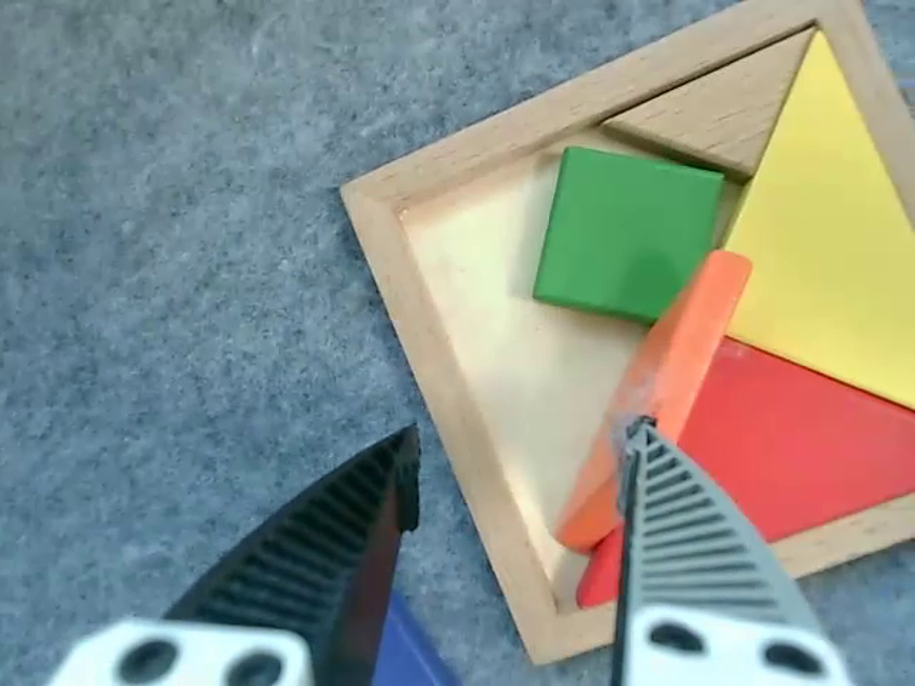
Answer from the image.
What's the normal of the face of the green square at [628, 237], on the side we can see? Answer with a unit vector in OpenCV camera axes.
x=-0.16, y=0.03, z=-0.99
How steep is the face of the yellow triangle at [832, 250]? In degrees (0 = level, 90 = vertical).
1 deg
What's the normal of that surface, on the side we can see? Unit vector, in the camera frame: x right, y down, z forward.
x=-0.11, y=-0.01, z=-0.99
